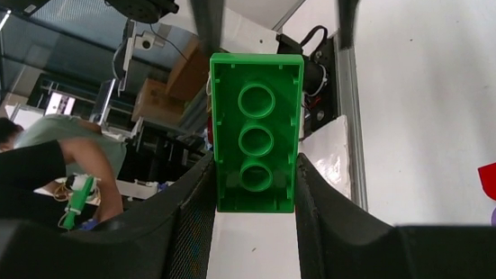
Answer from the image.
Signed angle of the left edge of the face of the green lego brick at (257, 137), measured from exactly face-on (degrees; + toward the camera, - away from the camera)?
0

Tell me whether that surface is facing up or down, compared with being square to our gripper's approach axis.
up

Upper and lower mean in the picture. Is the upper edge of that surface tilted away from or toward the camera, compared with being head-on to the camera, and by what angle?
23° toward the camera

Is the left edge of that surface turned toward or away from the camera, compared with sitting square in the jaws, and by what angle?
2° toward the camera

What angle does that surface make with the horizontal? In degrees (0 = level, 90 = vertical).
75°

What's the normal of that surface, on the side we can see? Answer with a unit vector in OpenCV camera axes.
(-0.03, 0.39, -0.92)

